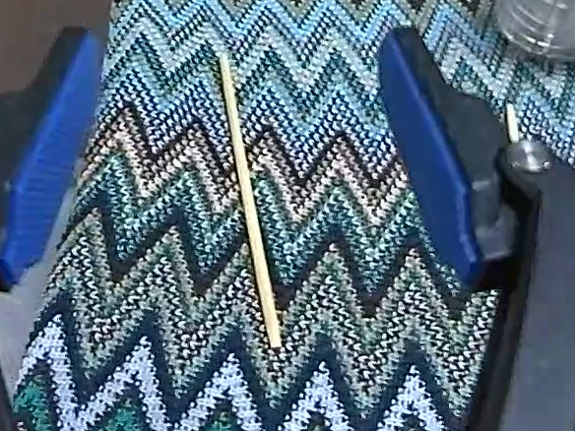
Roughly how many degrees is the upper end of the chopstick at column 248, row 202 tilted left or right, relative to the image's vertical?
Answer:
left by 11°
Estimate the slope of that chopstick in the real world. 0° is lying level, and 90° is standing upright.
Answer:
0°
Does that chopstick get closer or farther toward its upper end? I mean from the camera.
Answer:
farther
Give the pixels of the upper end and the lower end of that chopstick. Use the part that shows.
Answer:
column 221, row 52 and column 276, row 349
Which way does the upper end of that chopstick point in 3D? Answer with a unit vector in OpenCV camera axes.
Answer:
[-0.20, -0.87, 0.45]
